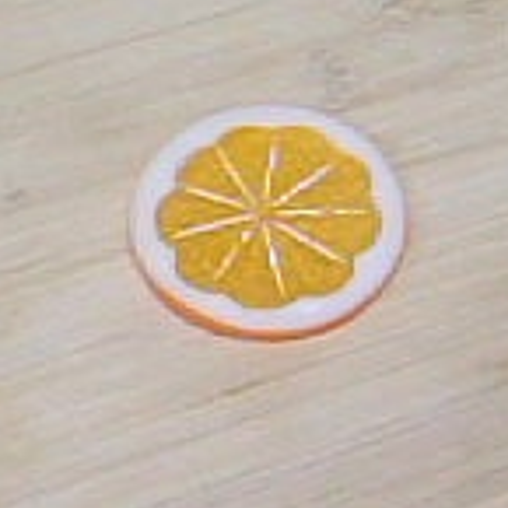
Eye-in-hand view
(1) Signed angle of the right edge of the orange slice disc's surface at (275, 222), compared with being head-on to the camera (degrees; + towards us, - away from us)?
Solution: -1
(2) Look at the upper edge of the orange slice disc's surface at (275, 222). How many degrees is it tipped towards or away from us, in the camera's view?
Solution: 37° away
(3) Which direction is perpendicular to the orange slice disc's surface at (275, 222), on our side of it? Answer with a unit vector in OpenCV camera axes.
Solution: x=0.01, y=-0.58, z=-0.81
